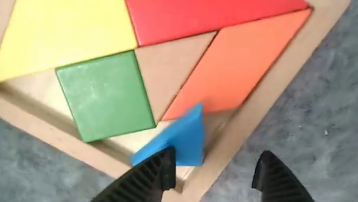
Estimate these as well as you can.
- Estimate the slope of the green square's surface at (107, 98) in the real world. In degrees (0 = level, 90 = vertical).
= 1°
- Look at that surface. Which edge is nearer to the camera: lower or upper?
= upper
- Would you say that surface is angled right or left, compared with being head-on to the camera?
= left
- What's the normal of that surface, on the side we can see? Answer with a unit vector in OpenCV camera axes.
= (-0.08, 0.26, -0.96)
